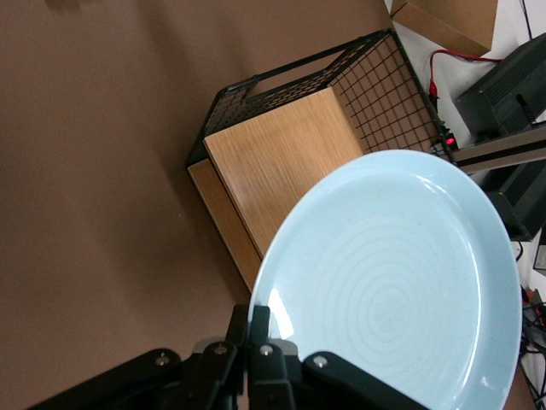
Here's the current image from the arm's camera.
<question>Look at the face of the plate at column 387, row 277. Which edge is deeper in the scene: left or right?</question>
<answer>the right edge</answer>
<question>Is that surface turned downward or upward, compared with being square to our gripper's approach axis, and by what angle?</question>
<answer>6° upward</answer>
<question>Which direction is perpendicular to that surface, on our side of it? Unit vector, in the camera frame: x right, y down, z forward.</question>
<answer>(0.31, 0.00, -0.95)</answer>
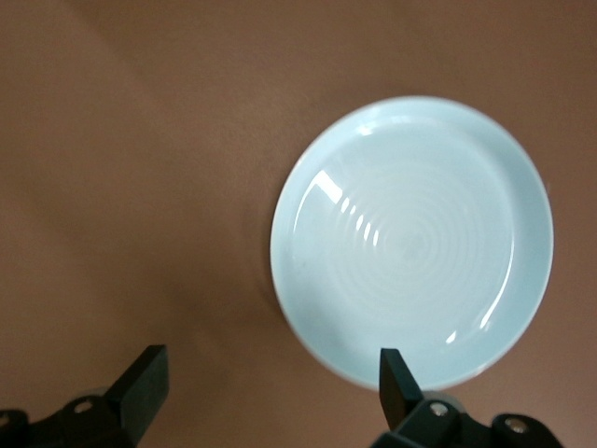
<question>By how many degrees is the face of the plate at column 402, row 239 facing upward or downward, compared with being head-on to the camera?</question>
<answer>5° downward</answer>
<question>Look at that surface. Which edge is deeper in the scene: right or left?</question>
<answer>the right edge</answer>
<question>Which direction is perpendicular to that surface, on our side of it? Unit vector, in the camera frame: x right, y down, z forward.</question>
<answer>(0.09, 0.04, -0.99)</answer>
